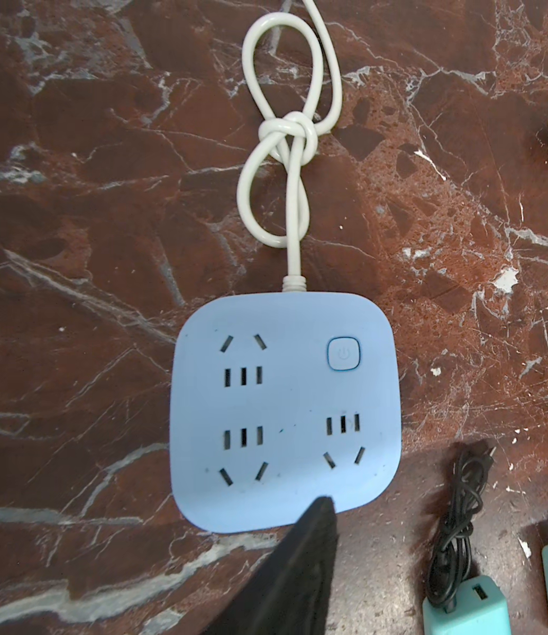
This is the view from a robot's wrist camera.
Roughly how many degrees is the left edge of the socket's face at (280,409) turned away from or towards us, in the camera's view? Away by 6°
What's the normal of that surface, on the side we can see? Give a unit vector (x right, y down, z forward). [-0.13, -0.19, -0.97]
